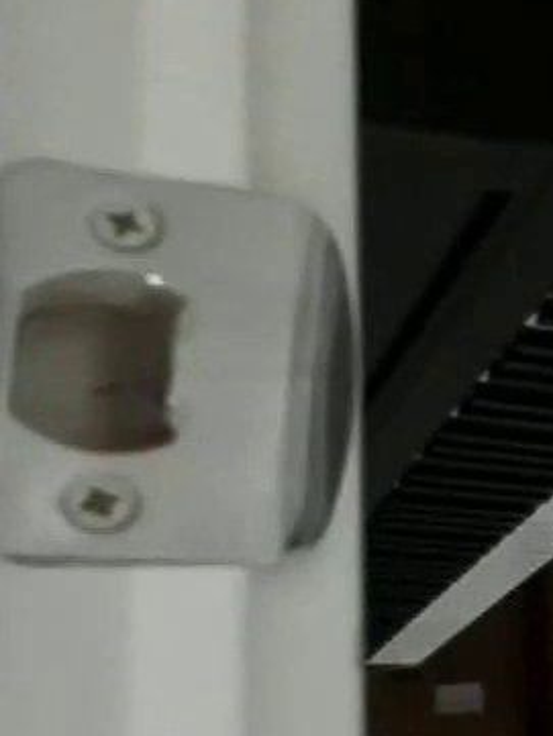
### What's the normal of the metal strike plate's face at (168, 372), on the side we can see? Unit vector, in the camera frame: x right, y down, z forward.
(0.16, -0.29, -0.94)

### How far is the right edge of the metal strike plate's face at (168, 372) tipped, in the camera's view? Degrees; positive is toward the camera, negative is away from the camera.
-7

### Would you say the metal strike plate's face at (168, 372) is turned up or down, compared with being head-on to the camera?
up

